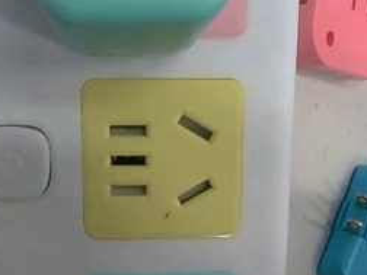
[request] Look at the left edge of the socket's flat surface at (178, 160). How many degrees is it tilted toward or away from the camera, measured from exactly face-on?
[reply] 5 deg toward the camera.
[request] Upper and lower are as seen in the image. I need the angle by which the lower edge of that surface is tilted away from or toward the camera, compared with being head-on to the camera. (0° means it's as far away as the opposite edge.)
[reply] 2 deg away from the camera.
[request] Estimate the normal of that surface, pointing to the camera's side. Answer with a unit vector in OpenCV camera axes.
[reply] [0.10, 0.00, -0.99]
